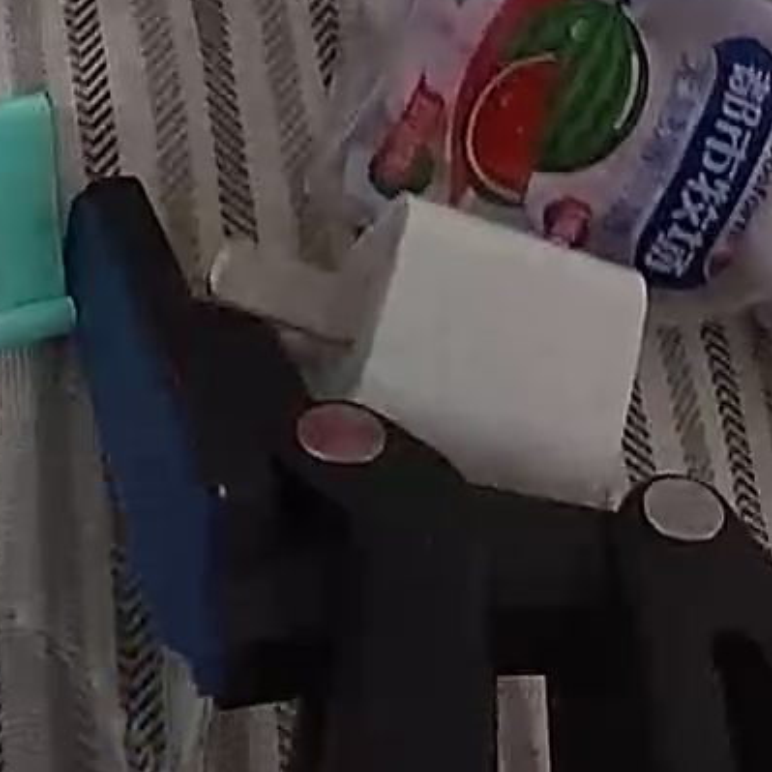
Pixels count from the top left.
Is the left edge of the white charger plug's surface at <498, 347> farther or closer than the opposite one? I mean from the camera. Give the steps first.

Normal (right, down, forward): [0.33, -0.21, -0.92]
Result: closer

